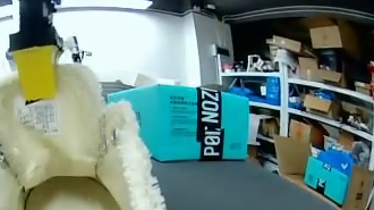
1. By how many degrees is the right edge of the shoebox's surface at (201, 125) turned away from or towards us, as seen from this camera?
35° away
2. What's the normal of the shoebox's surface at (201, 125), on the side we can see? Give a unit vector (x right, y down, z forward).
x=0.53, y=0.02, z=-0.85
